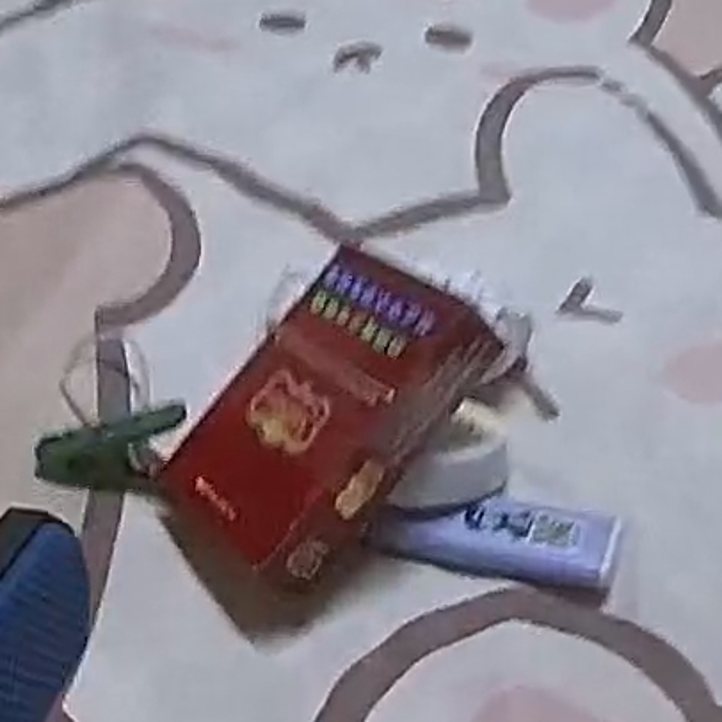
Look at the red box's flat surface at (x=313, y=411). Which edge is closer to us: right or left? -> The right edge.
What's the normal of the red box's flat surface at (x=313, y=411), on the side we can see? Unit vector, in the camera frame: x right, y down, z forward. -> [-0.49, -0.51, -0.71]
